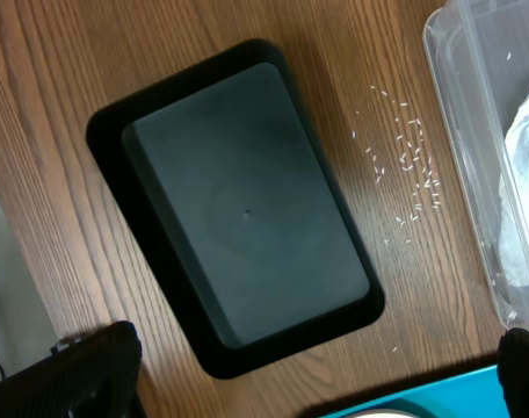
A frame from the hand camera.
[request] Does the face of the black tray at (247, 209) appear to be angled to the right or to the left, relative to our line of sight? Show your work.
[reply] Normal (right, down, forward): [-0.16, 0.15, -0.98]
Result: Left
